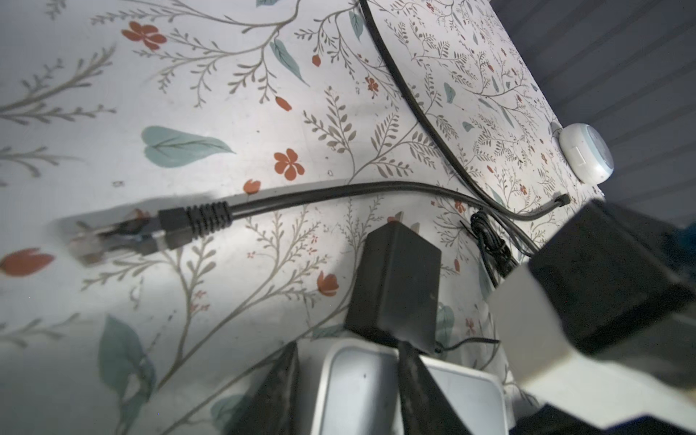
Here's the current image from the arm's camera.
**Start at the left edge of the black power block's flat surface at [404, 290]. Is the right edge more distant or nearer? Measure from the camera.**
more distant

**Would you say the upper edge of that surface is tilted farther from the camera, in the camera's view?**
yep

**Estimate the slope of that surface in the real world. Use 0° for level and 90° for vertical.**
1 deg

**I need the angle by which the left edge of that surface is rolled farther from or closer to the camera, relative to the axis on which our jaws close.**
29 deg closer

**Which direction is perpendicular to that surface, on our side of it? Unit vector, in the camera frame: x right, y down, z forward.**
(0.49, -0.35, -0.80)

